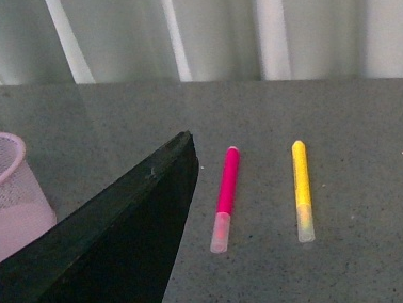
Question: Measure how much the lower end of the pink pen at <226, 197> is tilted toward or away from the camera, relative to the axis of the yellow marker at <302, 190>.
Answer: 1 deg away

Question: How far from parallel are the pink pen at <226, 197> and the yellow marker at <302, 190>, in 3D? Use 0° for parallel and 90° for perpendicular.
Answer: 4 deg

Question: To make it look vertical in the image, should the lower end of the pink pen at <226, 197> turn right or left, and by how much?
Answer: turn it 9 deg right

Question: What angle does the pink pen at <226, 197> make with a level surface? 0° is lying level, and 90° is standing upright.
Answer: 5 deg

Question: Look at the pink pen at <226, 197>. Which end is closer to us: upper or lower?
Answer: lower

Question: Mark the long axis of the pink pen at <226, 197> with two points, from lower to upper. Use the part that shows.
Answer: <217, 252> and <234, 146>

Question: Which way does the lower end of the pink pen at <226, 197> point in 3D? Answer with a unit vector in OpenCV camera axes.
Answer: (-0.15, 0.72, -0.67)

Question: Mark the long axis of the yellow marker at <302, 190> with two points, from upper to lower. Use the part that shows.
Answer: <297, 141> and <307, 242>

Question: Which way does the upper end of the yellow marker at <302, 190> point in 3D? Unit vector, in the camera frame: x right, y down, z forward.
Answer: (0.09, -0.72, 0.69)

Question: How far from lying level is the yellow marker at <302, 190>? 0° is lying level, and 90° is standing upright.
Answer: 5 deg

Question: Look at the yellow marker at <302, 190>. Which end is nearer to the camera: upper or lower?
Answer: lower

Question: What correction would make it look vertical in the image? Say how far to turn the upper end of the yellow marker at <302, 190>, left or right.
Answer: turn it 5 deg right

